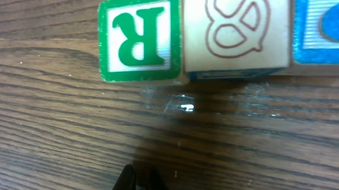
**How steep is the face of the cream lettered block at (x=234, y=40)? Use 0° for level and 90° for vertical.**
1 degree

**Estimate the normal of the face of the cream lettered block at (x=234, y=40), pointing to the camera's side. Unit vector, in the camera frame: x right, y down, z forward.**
[-0.17, -0.01, -0.99]

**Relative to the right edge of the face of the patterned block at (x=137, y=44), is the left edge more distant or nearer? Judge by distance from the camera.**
More distant

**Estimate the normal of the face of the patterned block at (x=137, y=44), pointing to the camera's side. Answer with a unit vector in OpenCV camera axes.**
[-0.18, -0.01, -0.98]

